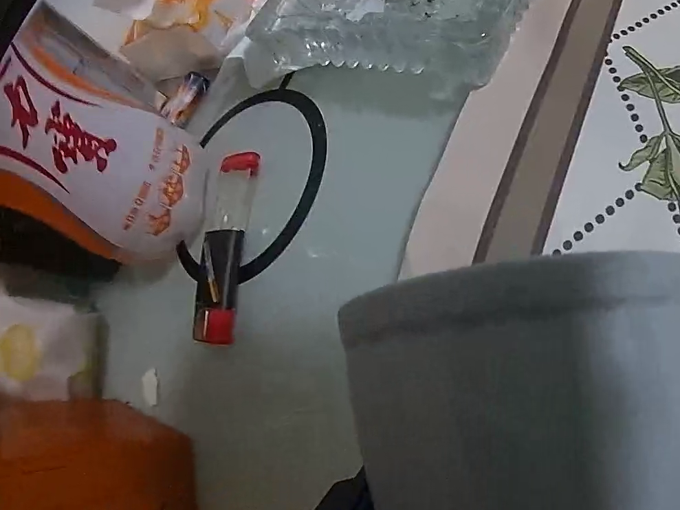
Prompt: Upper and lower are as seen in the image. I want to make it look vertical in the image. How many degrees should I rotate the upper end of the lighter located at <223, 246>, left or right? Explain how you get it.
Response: Ends: upper <245, 150>; lower <212, 344>
Result: Turn it left by 10°

